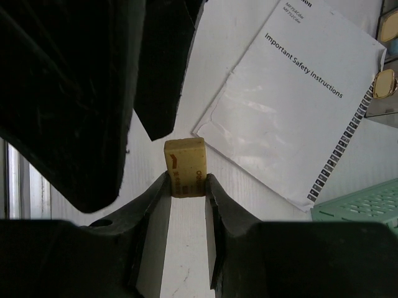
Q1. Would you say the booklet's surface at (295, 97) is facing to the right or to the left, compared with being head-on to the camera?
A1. Right.

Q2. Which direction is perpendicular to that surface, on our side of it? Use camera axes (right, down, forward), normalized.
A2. x=0.17, y=-0.06, z=-0.98

